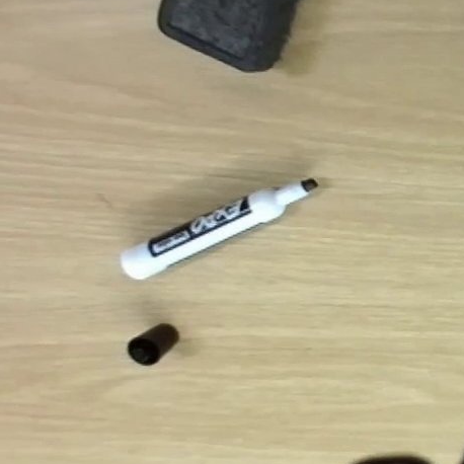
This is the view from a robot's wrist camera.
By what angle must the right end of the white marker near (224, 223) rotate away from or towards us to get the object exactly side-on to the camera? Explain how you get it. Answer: Ends: right (316, 181); left (123, 269)
Axis, left to right (right, down, forward): [0.78, -0.42, -0.46]
Result: turn it away from us by 28°
